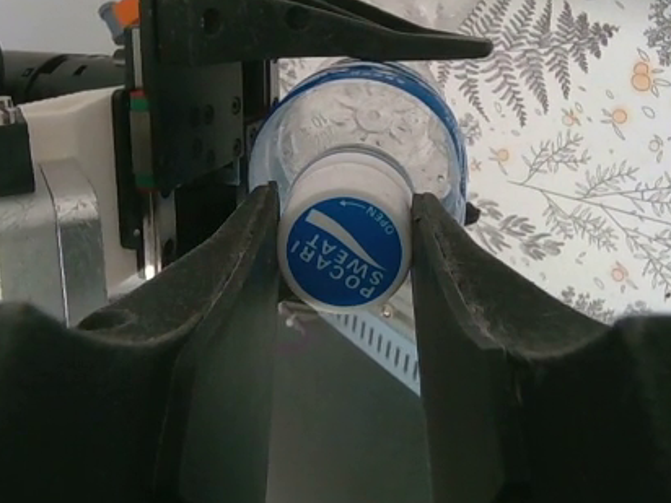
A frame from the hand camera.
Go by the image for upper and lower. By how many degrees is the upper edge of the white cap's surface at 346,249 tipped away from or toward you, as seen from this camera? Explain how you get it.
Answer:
Normal (right, down, forward): x=-0.08, y=0.40, z=-0.91
Result: 24 degrees toward me
